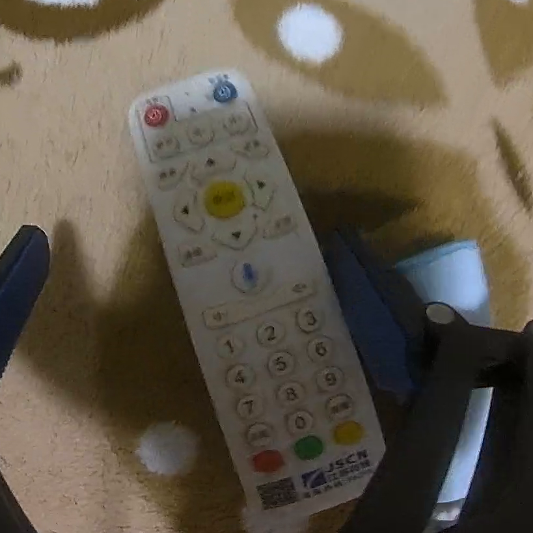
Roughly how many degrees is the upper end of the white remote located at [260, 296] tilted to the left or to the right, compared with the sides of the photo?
Left by 18 degrees
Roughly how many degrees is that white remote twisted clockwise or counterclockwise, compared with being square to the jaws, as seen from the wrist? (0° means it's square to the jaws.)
CCW by 21 degrees
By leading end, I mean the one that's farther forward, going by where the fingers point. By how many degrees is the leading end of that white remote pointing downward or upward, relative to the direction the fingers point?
Up by 48 degrees
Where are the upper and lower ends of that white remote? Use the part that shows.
[188, 78] and [326, 508]
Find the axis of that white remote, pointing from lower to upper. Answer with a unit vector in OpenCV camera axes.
x=-0.32, y=-0.95, z=0.06
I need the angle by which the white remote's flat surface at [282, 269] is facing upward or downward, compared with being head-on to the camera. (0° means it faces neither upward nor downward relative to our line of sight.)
Up by 4 degrees
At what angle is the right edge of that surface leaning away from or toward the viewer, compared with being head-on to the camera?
Away by 4 degrees
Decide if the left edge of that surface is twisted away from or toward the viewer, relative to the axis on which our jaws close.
Away
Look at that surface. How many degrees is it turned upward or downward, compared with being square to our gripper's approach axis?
Up by 40 degrees
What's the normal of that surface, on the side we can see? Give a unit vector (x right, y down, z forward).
x=0.04, y=-0.08, z=-1.00
